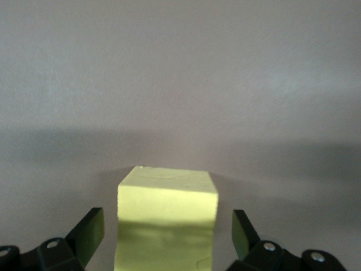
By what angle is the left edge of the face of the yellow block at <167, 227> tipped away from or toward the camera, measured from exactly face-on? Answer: 6 degrees away from the camera
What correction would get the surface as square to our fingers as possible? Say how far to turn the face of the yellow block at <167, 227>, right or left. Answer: turn it 2 degrees right
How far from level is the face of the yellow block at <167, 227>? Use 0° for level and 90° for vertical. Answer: 2 degrees
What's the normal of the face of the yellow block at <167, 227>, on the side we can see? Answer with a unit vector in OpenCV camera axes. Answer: x=-0.04, y=0.04, z=-1.00
